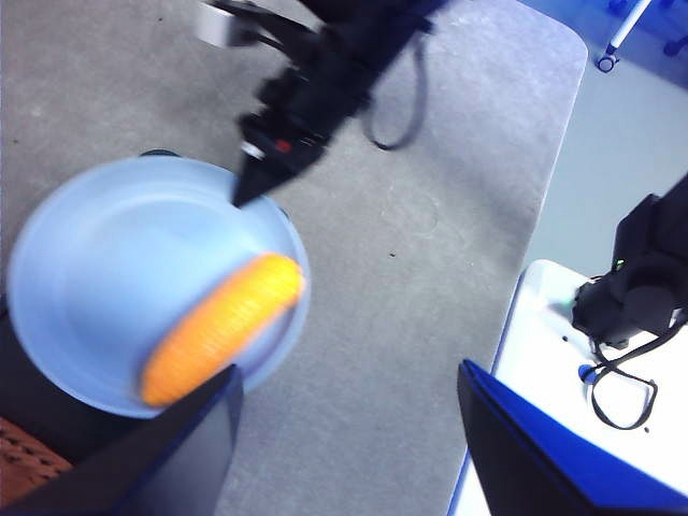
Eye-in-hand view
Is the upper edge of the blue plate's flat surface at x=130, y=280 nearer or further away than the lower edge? further away
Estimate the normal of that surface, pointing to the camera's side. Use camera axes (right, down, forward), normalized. x=0.27, y=-0.40, z=-0.88
